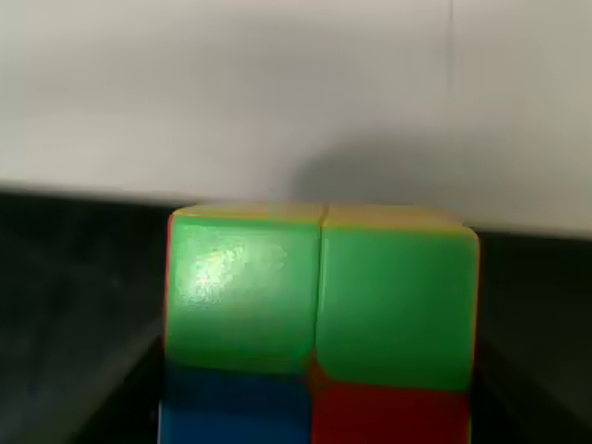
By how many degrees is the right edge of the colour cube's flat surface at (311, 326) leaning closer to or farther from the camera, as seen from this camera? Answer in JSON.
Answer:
{"direction": "closer", "degrees": 5}
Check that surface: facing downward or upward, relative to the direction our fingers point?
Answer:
up
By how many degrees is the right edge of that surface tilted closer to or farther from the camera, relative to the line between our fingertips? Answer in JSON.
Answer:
{"direction": "closer", "degrees": 4}
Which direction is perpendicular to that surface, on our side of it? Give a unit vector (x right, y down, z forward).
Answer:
(-0.11, 0.04, -0.99)
